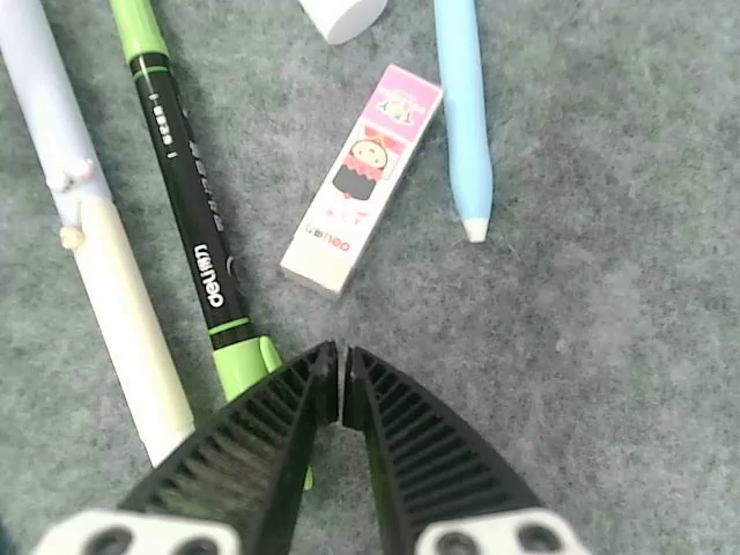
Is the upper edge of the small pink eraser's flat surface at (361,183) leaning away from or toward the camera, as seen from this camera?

away

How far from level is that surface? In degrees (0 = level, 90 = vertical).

3°

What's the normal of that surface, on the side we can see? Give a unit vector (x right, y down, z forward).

(0.08, -0.13, -0.99)

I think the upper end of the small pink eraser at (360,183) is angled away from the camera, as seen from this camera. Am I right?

yes

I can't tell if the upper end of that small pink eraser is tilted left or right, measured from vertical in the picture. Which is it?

right

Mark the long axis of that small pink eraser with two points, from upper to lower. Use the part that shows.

(420,75) and (304,284)

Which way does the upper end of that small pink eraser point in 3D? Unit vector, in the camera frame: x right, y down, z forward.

(0.46, -0.87, 0.15)

